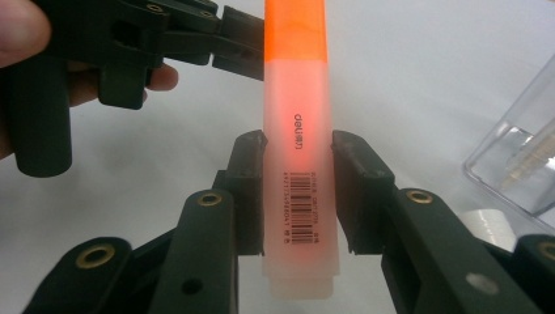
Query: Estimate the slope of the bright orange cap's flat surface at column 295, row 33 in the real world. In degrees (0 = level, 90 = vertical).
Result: 27 deg
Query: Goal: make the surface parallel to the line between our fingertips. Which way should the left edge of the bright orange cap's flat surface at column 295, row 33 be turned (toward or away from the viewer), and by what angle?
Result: 0 deg
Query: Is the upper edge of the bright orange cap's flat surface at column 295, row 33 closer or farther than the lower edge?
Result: farther
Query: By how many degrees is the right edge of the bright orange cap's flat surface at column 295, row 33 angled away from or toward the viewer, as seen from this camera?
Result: away from the viewer by 4 deg
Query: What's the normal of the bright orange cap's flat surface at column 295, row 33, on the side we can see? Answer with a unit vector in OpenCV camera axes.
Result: x=0.01, y=-0.14, z=-0.99
